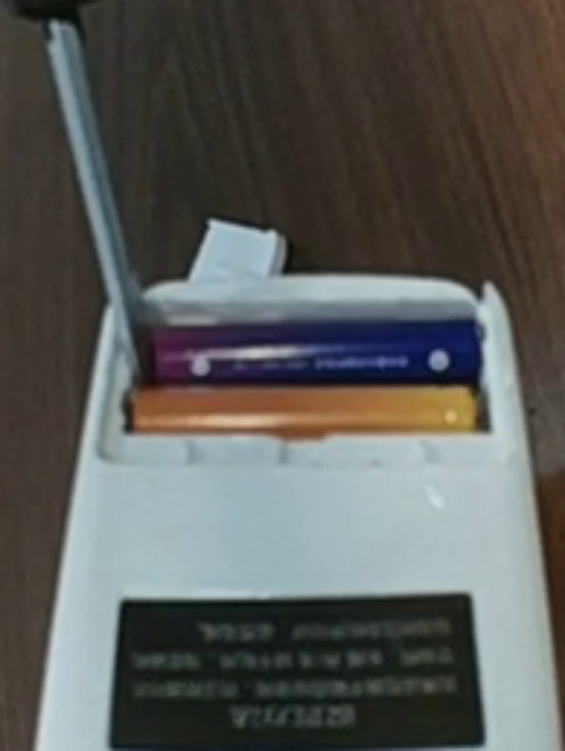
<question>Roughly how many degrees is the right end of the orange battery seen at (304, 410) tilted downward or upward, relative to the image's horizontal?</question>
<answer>0 degrees.</answer>
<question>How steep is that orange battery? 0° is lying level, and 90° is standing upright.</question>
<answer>37 degrees.</answer>
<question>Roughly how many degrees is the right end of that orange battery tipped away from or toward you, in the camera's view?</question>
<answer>0 degrees.</answer>
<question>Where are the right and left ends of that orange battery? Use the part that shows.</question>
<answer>(476, 411) and (132, 409)</answer>
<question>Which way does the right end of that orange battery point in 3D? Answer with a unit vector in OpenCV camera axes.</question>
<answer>(1.00, 0.00, -0.03)</answer>
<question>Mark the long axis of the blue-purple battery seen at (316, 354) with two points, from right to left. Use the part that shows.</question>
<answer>(479, 351) and (153, 357)</answer>
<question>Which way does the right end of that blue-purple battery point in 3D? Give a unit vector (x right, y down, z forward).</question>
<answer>(1.00, -0.01, -0.07)</answer>
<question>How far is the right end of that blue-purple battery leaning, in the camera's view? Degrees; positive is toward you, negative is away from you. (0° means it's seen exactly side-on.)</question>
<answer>2</answer>
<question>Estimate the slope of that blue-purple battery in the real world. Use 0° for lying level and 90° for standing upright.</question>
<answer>34 degrees.</answer>
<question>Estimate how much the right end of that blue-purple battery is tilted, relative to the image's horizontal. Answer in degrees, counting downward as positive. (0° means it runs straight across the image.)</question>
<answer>-1</answer>
